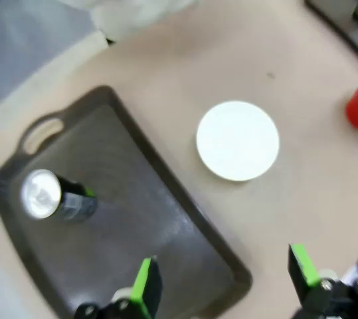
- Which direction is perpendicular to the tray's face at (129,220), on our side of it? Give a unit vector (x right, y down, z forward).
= [-0.02, -0.24, -0.97]
